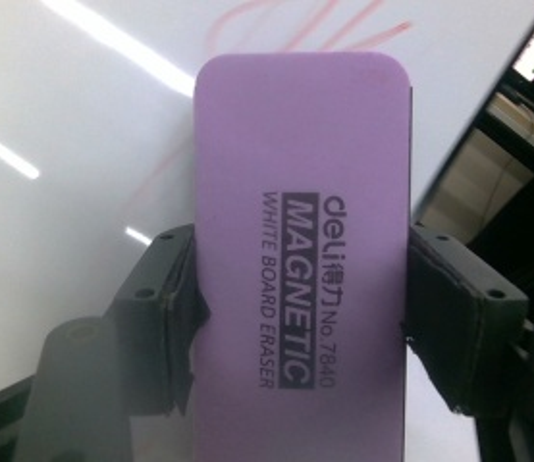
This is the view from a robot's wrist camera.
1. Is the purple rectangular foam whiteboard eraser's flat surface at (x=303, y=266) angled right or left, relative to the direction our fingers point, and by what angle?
Left by 2 degrees.
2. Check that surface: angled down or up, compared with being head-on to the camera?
Down.
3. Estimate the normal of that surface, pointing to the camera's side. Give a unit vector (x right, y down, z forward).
x=-0.01, y=0.08, z=-1.00
